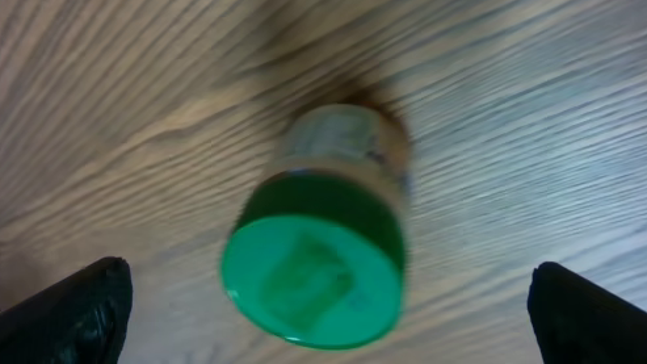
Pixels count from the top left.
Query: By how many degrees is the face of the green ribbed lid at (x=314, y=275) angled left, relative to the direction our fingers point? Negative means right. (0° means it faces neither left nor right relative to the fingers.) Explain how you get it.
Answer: Normal (right, down, forward): [-0.19, 0.53, -0.83]
Fingers: [0.03, -0.53, 0.85]
Result: 9
